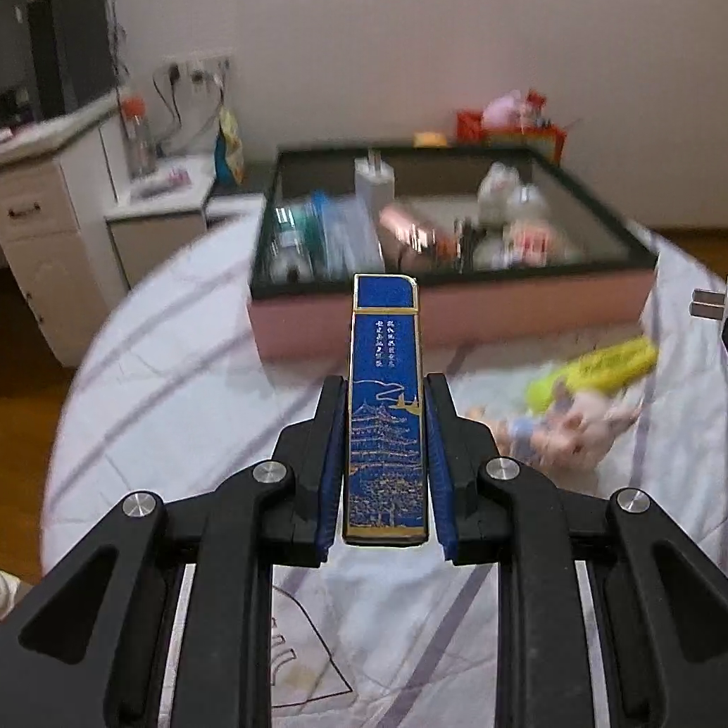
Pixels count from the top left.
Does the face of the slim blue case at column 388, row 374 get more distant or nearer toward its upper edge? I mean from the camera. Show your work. Normal (right, down, forward): x=-0.07, y=-0.52, z=-0.85
Result: more distant
